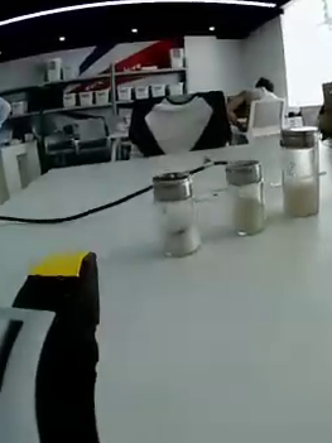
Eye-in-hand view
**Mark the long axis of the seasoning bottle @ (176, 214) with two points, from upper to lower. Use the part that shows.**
(170, 173) and (184, 255)

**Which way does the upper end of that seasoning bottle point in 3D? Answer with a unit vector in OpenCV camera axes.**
(-0.17, -0.92, -0.35)

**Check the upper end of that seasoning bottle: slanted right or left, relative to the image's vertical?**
Left

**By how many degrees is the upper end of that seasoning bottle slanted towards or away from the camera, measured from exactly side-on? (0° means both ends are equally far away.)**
20° towards

